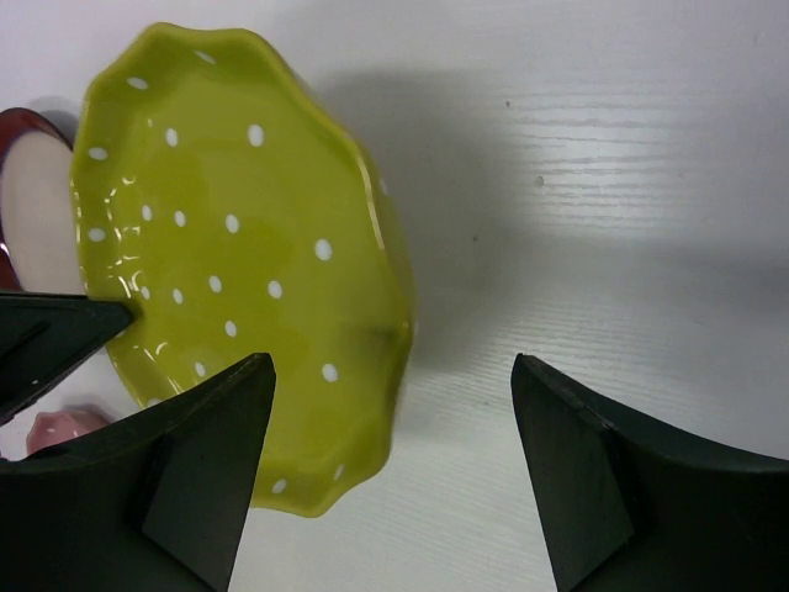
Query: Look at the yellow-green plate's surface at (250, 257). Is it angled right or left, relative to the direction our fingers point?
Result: Left
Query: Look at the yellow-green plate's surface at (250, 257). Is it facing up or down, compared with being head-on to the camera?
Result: Down
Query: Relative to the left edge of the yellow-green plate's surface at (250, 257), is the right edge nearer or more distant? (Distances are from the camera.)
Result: Nearer
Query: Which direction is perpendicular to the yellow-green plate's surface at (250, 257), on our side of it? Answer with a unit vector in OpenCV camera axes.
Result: x=-0.53, y=0.27, z=-0.80
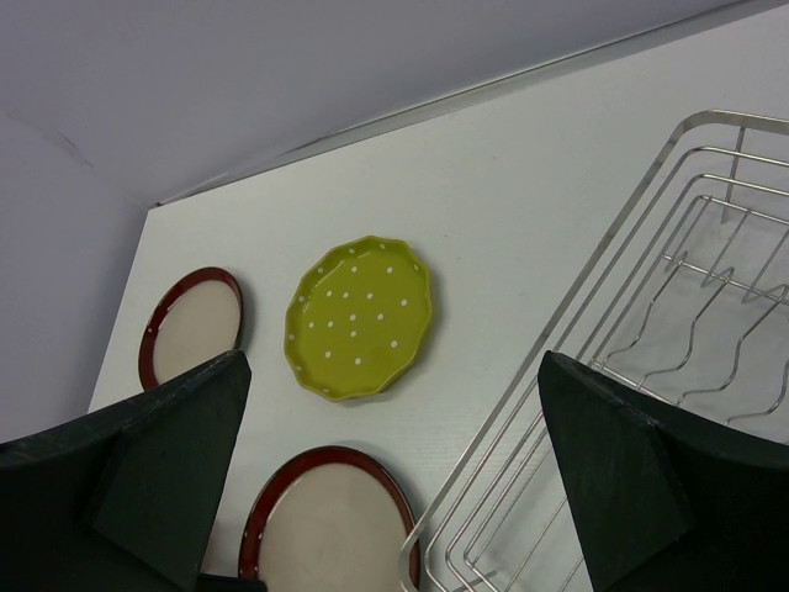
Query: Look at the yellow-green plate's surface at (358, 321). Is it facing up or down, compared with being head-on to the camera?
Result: Up
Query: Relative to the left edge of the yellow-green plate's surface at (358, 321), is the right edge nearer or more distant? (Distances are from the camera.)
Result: Nearer
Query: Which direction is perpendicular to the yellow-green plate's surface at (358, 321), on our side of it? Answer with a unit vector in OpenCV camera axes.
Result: x=-0.47, y=-0.38, z=-0.80
